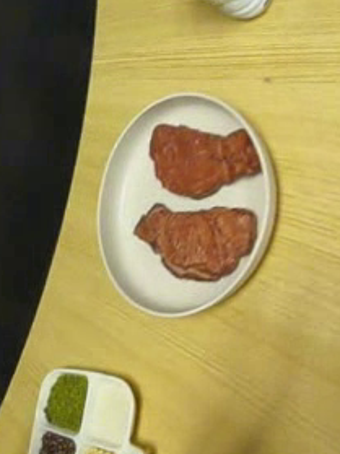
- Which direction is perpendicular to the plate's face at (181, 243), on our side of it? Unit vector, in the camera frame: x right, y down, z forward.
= [-0.58, -0.12, -0.81]
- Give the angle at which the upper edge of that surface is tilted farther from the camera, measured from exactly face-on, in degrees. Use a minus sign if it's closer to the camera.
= 7
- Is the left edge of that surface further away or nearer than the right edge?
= further away
